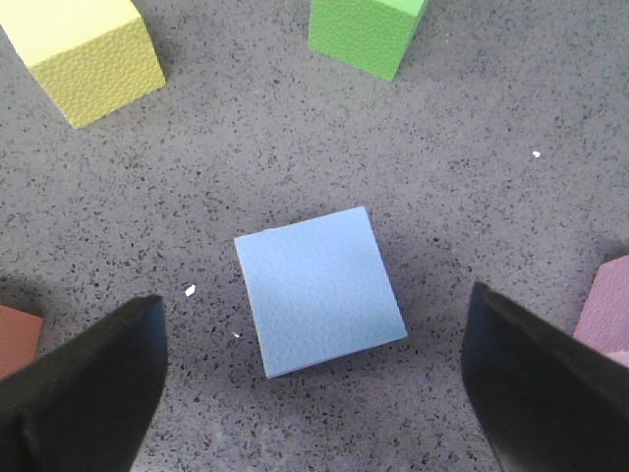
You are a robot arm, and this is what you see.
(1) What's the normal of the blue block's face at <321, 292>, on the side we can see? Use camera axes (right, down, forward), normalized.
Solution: [0.08, -0.30, -0.95]
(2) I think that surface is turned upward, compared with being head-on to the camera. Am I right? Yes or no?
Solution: Yes
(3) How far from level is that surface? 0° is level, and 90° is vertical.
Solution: 0 deg
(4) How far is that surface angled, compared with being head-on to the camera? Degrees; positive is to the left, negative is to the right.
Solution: -5
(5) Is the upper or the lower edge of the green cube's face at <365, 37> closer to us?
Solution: Upper
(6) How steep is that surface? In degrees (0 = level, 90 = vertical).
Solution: 88 deg
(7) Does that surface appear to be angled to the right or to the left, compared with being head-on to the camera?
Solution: Left
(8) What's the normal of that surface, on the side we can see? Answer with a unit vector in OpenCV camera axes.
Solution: [-0.40, 0.88, -0.27]
